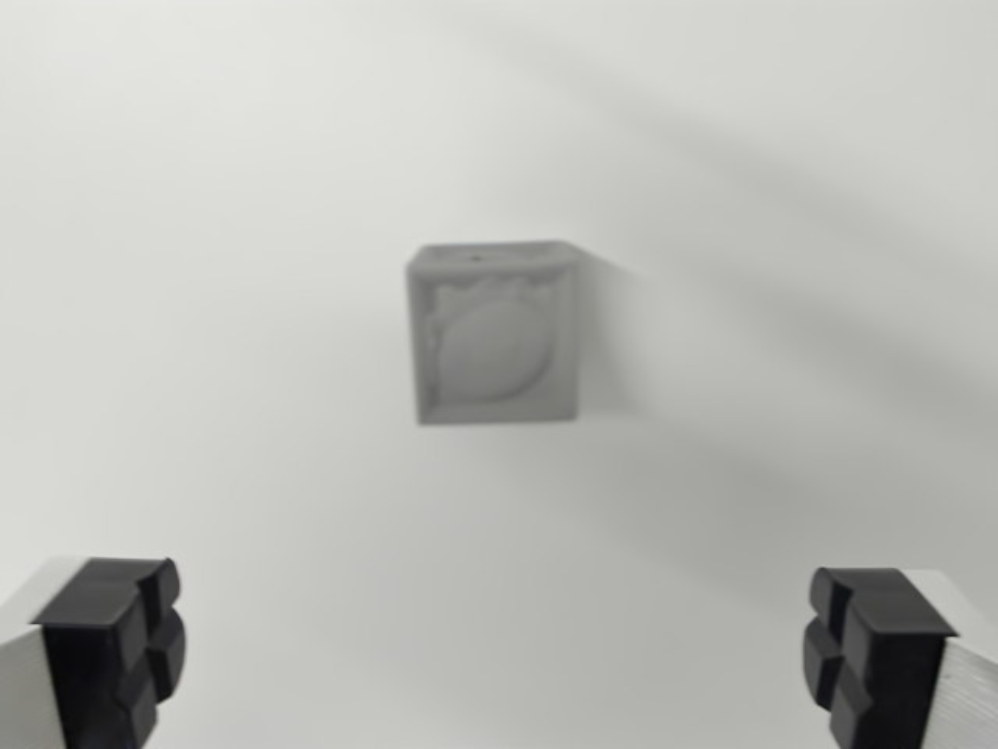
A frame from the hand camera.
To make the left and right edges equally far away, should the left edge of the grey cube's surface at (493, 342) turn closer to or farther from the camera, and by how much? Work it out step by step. Normal (right, down, forward): [0.01, 0.21, -0.98]
Result: 0°
